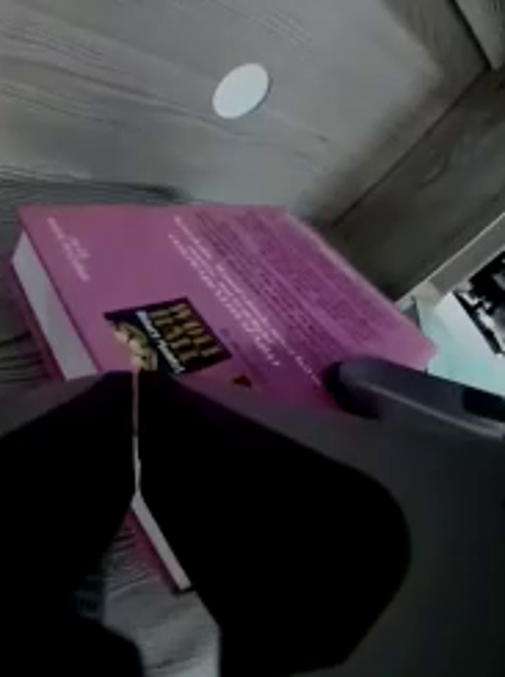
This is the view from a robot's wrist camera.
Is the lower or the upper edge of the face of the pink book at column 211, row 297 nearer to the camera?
The lower edge.
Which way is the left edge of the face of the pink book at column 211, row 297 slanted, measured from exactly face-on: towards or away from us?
Towards us.
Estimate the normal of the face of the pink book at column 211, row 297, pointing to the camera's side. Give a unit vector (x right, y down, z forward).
[0.53, -0.57, -0.63]
